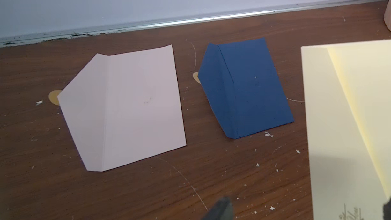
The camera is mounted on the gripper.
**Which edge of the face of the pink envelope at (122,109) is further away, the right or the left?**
Left

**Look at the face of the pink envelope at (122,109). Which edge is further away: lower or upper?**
Upper

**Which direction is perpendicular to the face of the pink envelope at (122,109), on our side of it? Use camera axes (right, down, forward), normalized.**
(-0.21, -0.51, -0.83)

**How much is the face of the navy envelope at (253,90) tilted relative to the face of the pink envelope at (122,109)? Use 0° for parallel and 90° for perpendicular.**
1°

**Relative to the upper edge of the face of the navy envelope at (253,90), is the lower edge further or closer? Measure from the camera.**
Closer

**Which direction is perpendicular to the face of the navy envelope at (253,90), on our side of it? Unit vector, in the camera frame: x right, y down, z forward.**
(-0.20, -0.50, -0.84)

